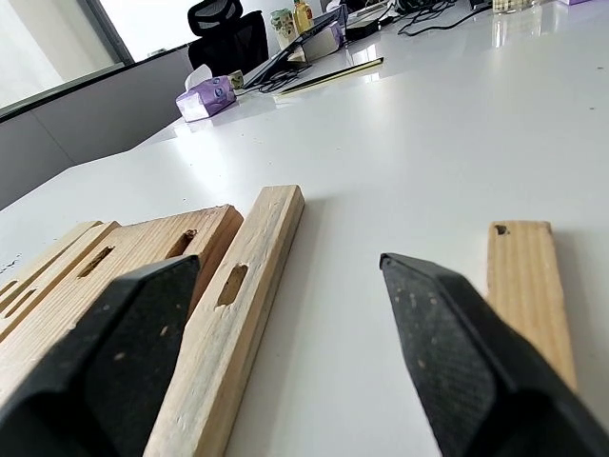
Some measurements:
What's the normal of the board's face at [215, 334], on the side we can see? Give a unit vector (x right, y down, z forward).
[-0.26, -0.77, -0.58]

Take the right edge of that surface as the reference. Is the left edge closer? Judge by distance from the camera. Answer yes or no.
no

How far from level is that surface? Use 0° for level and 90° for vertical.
3°

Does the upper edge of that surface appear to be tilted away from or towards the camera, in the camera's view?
away

